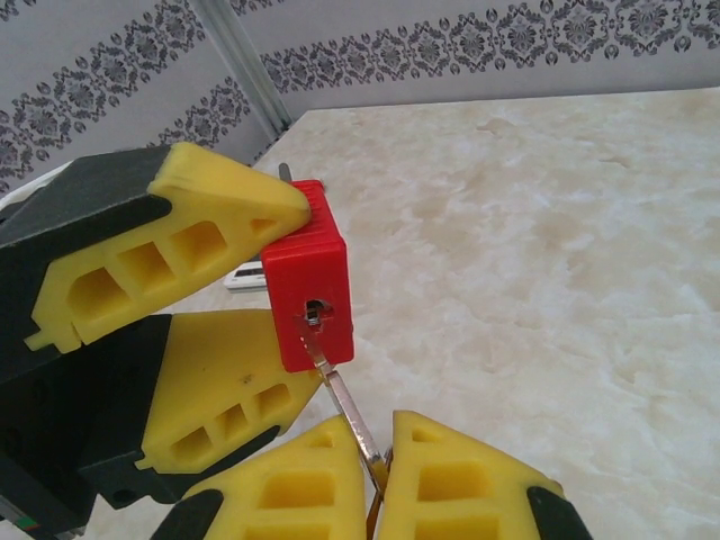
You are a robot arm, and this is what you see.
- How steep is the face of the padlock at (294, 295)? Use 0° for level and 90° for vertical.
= 82 degrees
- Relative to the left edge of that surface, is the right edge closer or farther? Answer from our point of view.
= Farther
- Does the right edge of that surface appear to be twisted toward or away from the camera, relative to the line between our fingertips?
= Away from the camera
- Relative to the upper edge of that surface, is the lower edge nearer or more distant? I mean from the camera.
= More distant
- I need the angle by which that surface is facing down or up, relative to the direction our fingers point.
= Down by 5 degrees
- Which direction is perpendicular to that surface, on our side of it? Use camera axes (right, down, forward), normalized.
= (0.25, 0.49, -0.83)
